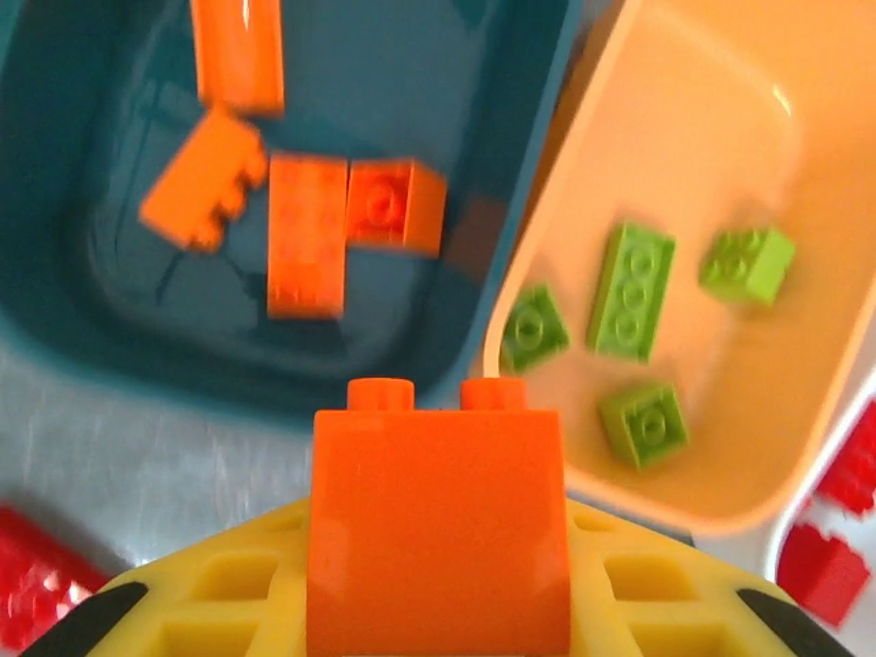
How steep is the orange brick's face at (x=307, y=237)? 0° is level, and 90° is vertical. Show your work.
Normal (right, down, forward): x=0.26, y=0.09, z=-0.96
Up: x=0.26, y=0.08, z=-0.96
Result: 1 degree.
